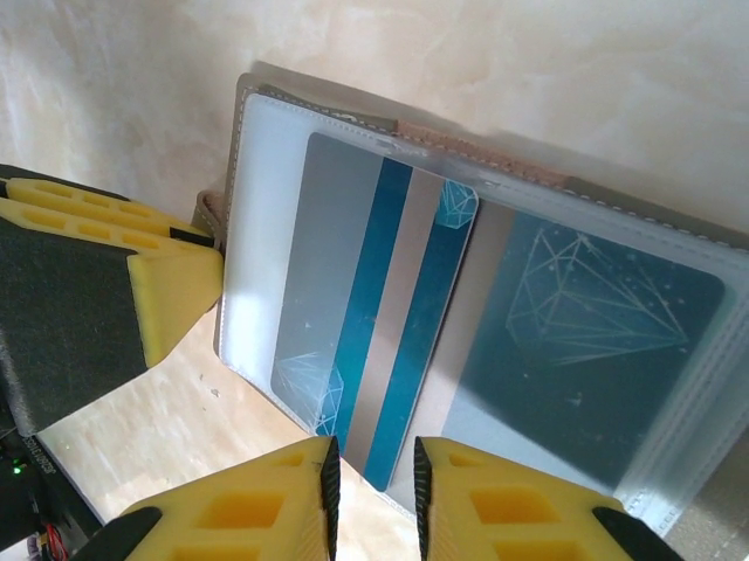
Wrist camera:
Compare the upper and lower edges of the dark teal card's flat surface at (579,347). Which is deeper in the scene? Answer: Lower
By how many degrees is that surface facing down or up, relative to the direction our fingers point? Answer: Up by 12°
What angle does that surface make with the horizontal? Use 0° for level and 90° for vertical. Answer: 4°
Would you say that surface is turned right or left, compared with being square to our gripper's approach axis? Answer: Left
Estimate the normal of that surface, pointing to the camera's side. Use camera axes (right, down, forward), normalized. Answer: [-0.53, 0.19, -0.83]
